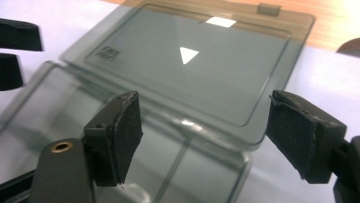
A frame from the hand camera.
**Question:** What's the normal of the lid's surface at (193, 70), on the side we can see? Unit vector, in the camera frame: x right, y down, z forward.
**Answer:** x=-0.30, y=-0.42, z=-0.86

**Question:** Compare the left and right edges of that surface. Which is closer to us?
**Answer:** Right

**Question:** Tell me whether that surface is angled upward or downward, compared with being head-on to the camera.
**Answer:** Up

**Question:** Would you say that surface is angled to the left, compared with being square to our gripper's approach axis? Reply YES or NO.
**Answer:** YES

